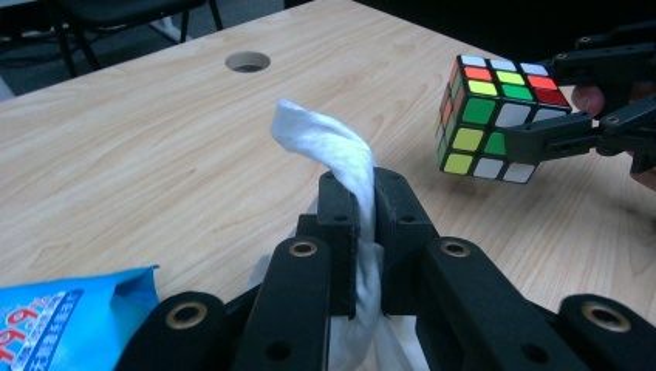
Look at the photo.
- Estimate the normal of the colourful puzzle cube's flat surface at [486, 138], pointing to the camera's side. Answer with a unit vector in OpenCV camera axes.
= (-0.17, 0.65, -0.74)
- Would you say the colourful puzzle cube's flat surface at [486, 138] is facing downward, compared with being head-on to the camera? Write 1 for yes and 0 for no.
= 1
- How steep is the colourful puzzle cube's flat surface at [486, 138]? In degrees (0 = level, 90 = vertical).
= 84 deg
